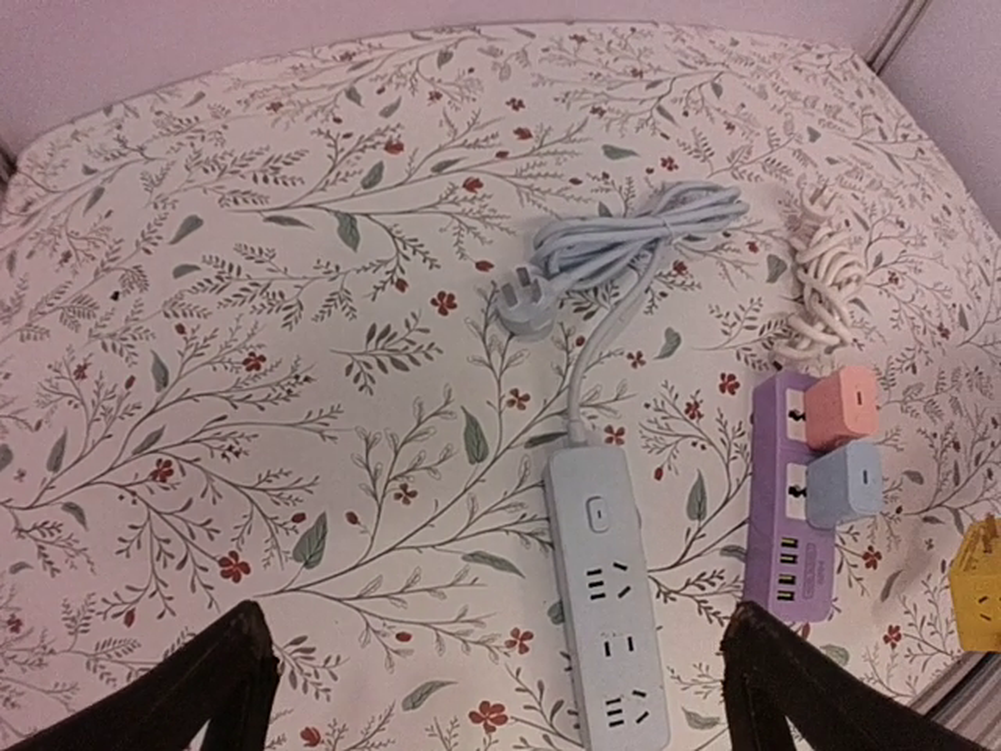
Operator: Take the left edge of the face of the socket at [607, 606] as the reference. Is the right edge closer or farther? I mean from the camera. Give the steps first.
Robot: Normal (right, down, forward): x=0.10, y=-0.37, z=-0.92
Result: Farther
